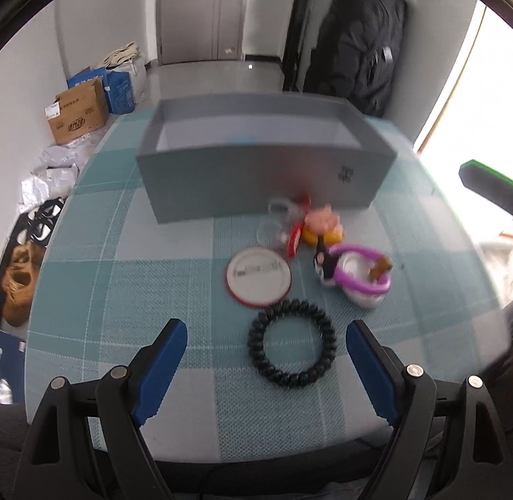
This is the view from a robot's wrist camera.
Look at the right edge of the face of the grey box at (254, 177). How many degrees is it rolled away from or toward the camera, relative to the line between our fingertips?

11 degrees away

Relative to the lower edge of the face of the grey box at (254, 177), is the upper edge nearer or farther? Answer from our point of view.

nearer

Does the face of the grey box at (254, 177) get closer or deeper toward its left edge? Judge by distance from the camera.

closer

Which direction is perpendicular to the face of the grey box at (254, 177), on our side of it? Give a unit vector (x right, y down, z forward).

(0.17, 0.83, -0.54)

